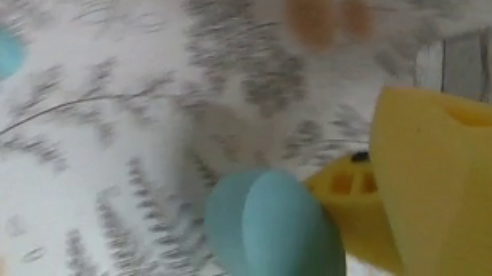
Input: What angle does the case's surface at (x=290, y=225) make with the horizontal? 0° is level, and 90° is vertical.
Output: 7 degrees.
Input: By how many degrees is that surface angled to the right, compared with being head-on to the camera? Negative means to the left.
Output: 43
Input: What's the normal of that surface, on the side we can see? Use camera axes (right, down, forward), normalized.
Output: (0.65, -0.08, -0.76)
